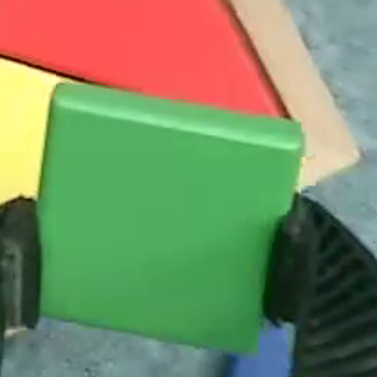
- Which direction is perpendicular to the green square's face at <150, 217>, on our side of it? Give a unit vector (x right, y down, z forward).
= (0.00, 0.29, -0.96)
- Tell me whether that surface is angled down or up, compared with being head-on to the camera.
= down
